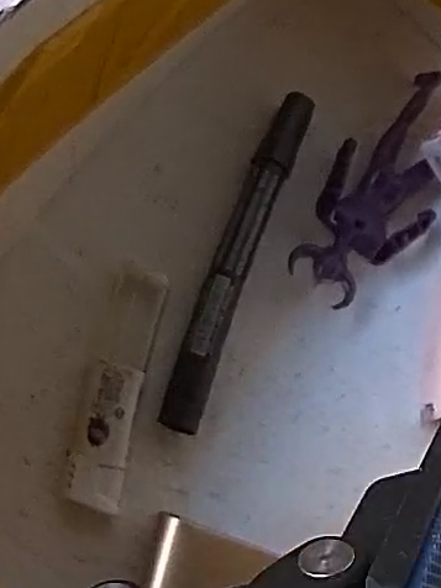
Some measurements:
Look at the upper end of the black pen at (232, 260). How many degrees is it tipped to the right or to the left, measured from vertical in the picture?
Right by 21 deg
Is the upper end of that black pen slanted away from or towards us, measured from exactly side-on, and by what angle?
Away by 24 deg
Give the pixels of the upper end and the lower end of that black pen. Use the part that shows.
(303, 94) and (175, 431)
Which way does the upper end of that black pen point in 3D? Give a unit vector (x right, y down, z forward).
(0.35, -0.87, 0.35)
